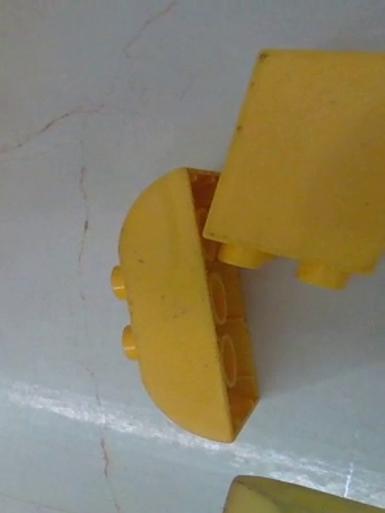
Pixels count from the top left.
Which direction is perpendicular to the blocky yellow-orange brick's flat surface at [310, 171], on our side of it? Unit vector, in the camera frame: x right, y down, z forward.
[-0.26, 0.07, -0.96]
